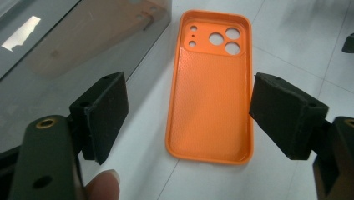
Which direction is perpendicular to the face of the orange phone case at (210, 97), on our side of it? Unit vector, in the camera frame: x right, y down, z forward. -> [0.04, -0.32, -0.95]
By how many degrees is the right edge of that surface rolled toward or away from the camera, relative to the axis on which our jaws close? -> Away by 2 degrees.
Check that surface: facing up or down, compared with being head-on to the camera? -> Up.
